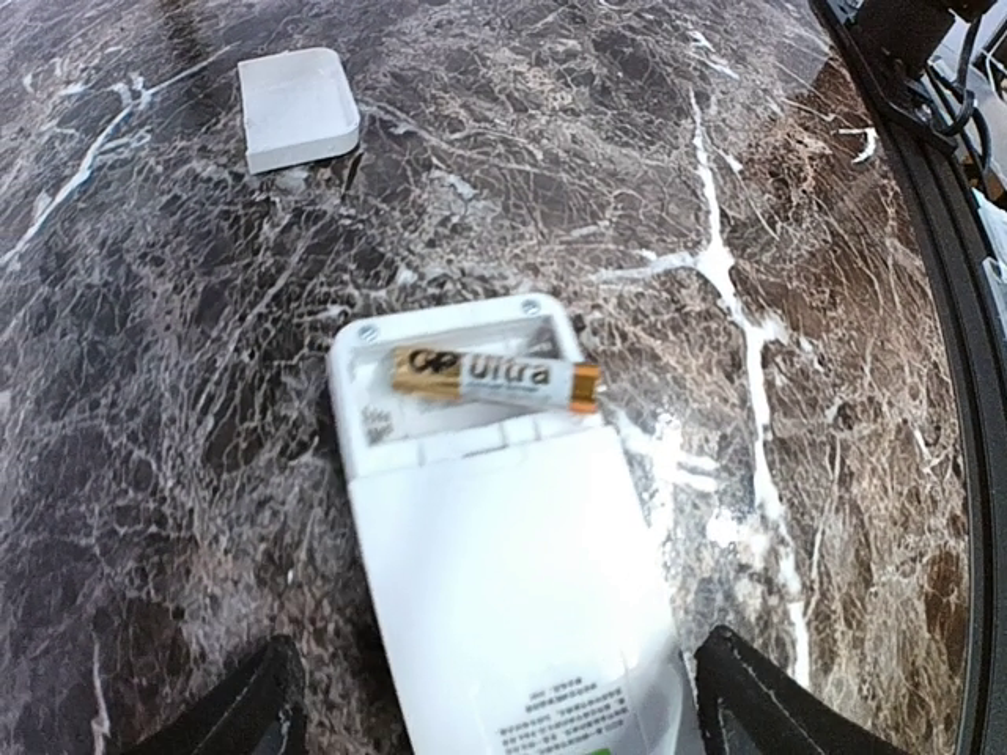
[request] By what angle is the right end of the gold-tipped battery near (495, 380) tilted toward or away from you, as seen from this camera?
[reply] Toward by 7 degrees.
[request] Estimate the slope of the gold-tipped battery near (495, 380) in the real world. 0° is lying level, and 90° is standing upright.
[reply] 12 degrees.
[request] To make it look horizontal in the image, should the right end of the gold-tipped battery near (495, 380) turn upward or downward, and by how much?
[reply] Turn it up by 6 degrees.
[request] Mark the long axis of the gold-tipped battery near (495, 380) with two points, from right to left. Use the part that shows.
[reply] (598, 390) and (392, 370)
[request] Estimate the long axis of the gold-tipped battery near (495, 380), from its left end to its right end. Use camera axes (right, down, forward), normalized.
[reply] x=0.99, y=0.09, z=-0.11
